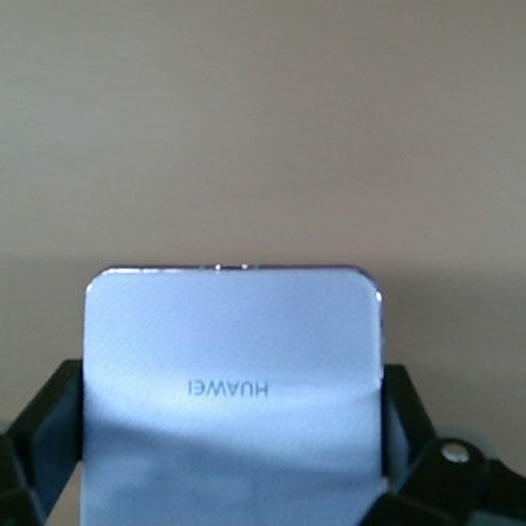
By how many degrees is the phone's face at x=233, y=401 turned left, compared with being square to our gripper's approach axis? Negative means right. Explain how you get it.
Normal (right, down, forward): [-0.04, 0.04, -1.00]
Fingers: [0.01, -0.26, 0.97]
Result: 1
